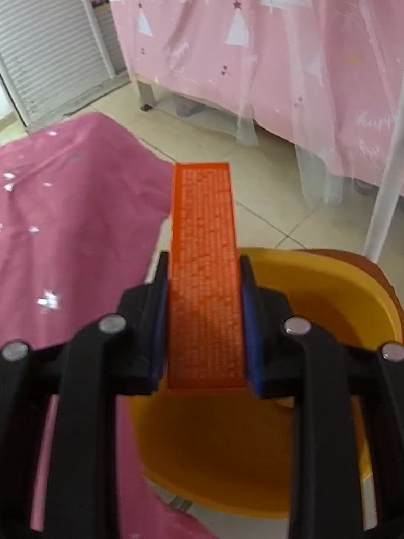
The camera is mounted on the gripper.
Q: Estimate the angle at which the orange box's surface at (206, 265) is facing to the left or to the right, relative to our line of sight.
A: To the left by 2 deg
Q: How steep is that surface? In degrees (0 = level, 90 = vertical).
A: 11 deg
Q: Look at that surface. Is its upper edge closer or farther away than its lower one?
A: Farther away
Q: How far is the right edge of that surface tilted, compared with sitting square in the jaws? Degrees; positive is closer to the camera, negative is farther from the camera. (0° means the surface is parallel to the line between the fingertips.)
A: 2
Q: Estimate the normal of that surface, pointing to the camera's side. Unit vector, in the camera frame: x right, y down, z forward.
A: x=-0.04, y=-0.44, z=-0.90
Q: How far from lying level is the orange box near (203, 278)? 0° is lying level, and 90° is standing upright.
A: 8 deg
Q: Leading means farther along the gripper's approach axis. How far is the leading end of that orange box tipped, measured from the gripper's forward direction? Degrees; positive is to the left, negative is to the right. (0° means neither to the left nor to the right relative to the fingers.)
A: -1
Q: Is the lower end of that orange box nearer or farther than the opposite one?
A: Nearer
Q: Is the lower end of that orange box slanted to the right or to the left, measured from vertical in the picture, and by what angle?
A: To the left by 1 deg
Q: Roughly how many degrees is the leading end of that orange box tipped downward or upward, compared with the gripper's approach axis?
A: Upward by 36 deg
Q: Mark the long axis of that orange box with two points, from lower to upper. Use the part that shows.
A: (202, 392) and (204, 163)
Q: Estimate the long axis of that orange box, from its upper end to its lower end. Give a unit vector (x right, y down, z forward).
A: x=-0.01, y=0.90, z=-0.43
